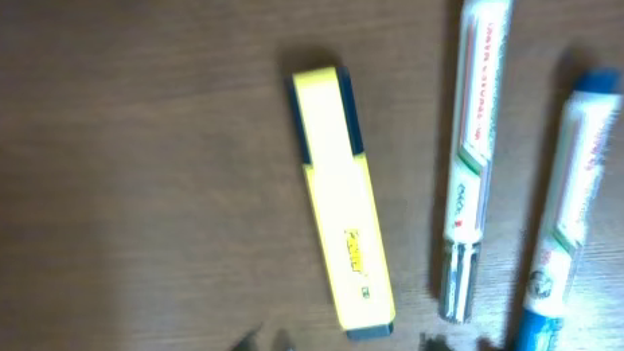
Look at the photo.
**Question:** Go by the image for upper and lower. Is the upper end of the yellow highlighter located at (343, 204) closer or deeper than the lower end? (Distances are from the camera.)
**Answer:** Closer.

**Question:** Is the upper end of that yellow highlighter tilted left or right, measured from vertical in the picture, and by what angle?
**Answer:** Left by 11 degrees.

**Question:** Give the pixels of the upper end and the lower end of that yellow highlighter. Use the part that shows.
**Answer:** (318, 69) and (368, 339)

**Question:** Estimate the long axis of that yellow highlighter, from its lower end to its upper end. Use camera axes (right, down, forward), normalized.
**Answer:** [-0.20, -0.94, -0.26]

